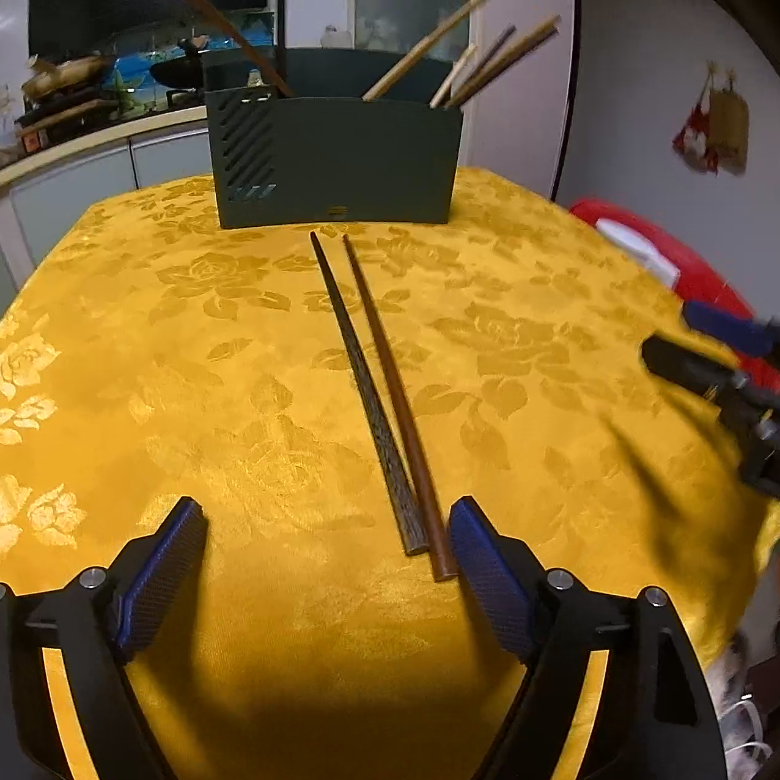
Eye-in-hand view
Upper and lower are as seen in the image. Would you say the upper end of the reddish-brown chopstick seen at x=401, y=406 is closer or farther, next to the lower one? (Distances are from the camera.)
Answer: farther
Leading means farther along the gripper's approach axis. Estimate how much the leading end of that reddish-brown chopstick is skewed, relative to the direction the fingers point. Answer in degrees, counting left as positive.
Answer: 5
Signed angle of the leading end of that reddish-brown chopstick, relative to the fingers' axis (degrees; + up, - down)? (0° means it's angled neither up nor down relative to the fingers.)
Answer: 32
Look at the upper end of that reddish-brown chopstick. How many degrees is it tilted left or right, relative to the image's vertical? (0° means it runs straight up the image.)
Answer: left by 16°
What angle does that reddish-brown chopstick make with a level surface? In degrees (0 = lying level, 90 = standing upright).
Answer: 1°
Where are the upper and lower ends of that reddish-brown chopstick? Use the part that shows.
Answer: x=344, y=235 and x=446, y=580
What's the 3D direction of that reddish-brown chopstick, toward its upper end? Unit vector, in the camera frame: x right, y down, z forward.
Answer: [-0.20, -0.71, 0.68]
